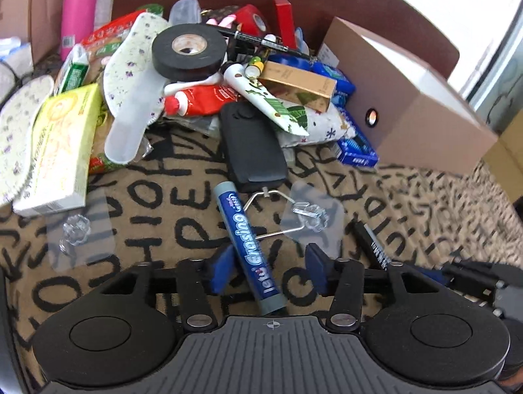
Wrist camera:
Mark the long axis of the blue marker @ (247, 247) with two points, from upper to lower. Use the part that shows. (220, 182) and (275, 310)
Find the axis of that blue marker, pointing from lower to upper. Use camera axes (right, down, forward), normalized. [-0.38, -0.75, 0.54]
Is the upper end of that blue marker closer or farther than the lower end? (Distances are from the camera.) farther
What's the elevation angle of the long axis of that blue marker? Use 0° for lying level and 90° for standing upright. 4°
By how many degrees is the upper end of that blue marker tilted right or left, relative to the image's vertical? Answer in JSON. {"direction": "left", "degrees": 23}
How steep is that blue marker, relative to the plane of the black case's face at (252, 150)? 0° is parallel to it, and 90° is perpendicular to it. 19°
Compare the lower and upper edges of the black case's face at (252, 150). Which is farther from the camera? upper
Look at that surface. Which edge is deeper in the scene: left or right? right
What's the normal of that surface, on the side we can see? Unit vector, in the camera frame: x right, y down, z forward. [0.28, -0.35, -0.89]
